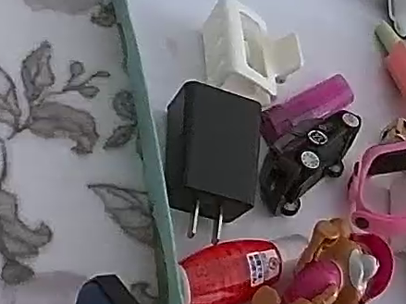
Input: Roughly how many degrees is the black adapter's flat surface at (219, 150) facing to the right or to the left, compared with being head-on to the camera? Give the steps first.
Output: Normal (right, down, forward): [0.43, -0.36, -0.83]
Result: right by 29 degrees
